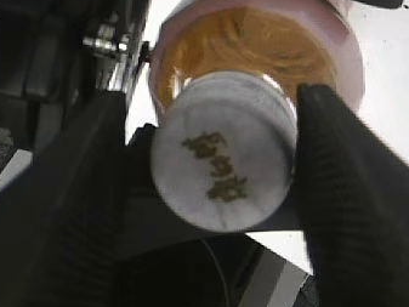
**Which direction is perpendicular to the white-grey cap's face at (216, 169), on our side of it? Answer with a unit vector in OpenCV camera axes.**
(-0.19, 0.35, -0.92)

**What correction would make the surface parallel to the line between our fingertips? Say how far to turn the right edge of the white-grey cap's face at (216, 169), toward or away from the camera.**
turn it away from the camera by 12°

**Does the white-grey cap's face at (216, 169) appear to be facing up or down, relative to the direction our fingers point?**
up

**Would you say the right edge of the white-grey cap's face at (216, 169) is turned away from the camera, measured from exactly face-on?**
no

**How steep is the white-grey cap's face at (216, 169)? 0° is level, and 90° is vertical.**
2°

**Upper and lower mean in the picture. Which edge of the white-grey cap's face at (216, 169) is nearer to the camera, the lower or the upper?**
upper

